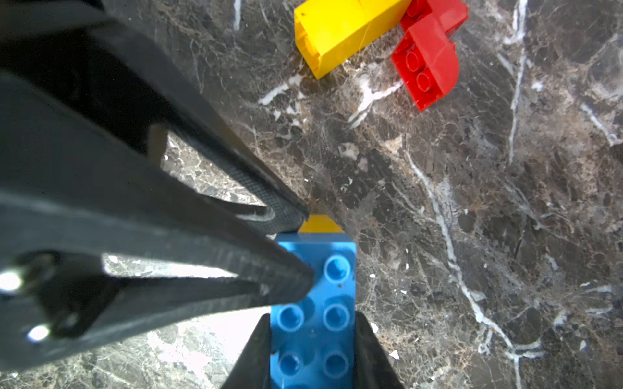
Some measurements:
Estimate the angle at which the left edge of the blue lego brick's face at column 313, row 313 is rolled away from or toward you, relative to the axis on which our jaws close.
1 degree toward
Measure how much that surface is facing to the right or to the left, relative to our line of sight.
3 degrees right
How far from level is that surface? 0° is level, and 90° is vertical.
3 degrees
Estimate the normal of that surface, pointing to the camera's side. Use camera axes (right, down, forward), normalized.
(0.03, -0.02, -1.00)
